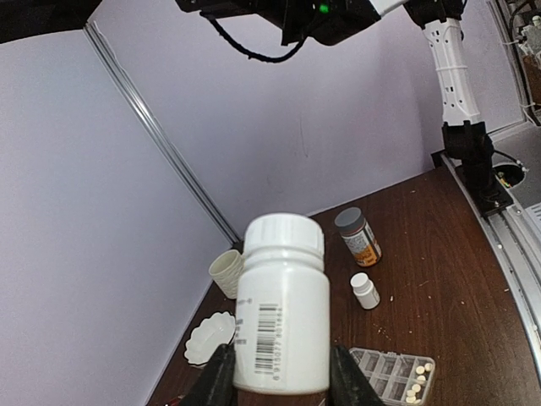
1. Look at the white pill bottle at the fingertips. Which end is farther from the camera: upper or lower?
The upper end
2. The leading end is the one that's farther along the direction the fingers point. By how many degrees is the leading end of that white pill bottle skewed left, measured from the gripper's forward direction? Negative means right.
-2
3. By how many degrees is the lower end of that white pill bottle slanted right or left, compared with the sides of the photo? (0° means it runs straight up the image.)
Left by 2°
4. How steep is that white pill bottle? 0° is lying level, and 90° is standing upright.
26°
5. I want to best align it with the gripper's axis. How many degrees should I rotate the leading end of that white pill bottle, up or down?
Turn it down by 34°
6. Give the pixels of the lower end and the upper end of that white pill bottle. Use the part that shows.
column 279, row 394 and column 286, row 213
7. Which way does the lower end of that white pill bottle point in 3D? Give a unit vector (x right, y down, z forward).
x=-0.06, y=0.83, z=-0.55
